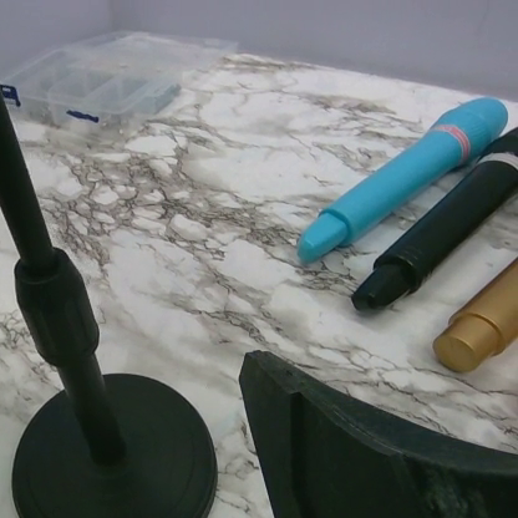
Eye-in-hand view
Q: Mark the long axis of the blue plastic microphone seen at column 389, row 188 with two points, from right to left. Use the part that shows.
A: column 503, row 105 and column 297, row 255
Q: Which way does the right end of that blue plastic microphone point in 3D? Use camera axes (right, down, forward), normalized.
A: [0.69, -0.50, 0.52]
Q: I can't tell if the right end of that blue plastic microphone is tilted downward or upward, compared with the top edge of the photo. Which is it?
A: up
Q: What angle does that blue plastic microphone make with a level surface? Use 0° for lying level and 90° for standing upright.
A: 4 degrees
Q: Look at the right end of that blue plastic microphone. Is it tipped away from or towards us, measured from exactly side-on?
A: away
